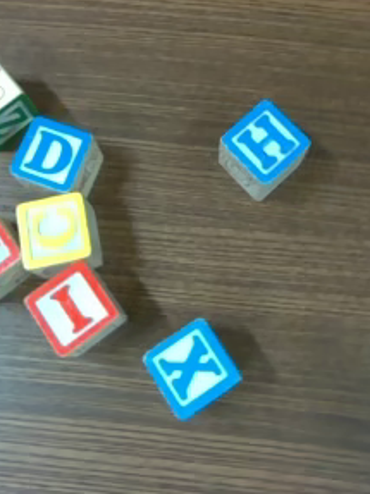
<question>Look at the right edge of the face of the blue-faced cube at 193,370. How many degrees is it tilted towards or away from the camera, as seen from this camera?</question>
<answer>towards the camera by 1°</answer>
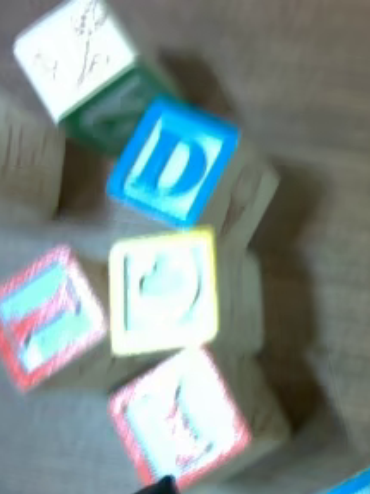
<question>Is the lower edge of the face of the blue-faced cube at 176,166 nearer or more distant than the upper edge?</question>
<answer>nearer</answer>
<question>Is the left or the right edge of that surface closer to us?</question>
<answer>the right edge</answer>
